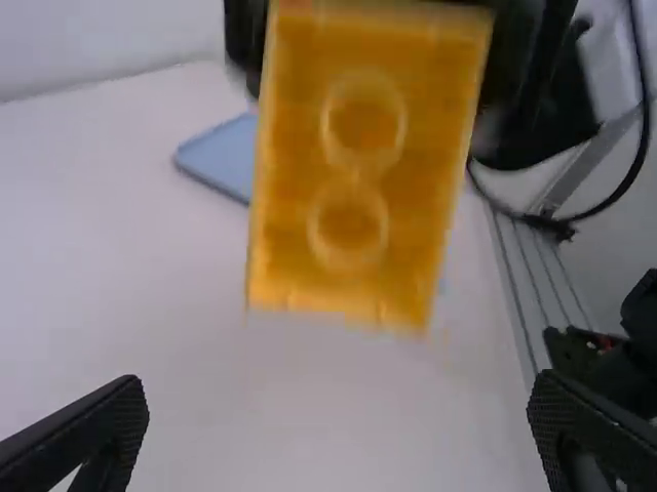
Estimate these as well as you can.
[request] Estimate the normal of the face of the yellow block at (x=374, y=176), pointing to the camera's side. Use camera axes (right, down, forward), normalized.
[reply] [-0.07, 0.25, -0.97]
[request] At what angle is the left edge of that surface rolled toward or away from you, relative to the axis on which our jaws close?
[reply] away from me by 2 deg
